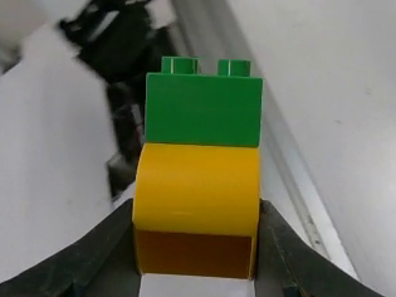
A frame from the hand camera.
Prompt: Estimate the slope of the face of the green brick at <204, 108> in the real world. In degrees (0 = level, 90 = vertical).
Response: 46 deg.

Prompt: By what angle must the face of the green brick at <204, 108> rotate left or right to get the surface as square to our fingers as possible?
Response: Turn it right by 1 deg.

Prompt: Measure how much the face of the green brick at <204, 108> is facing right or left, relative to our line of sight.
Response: Left by 3 deg.

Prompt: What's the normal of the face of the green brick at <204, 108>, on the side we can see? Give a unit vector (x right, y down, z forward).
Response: [-0.06, 0.13, -0.99]

